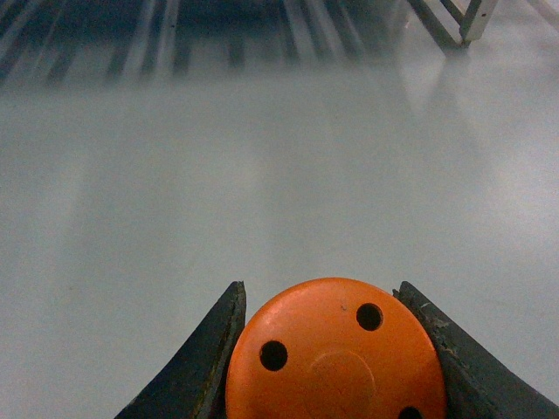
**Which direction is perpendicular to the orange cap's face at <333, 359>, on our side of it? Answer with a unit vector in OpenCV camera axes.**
[-0.05, -0.50, -0.86]

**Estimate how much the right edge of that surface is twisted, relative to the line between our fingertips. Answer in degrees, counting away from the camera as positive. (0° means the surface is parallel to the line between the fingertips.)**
-2

